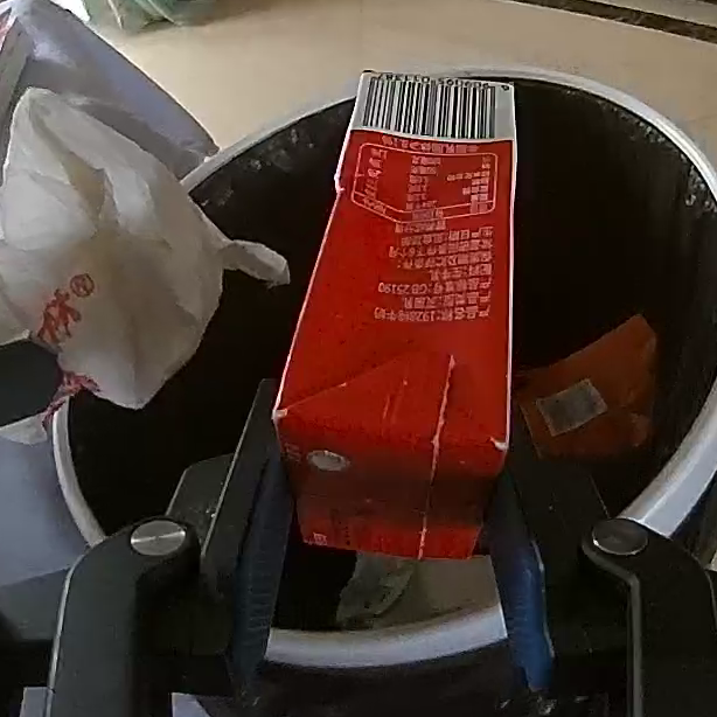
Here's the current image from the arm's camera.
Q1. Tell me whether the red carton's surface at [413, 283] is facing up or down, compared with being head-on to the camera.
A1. up

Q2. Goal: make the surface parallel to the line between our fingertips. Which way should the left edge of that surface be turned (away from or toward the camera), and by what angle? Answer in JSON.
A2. {"turn": "toward", "degrees": 1}

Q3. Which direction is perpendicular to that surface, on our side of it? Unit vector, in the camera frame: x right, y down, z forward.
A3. x=-0.04, y=-0.55, z=-0.83

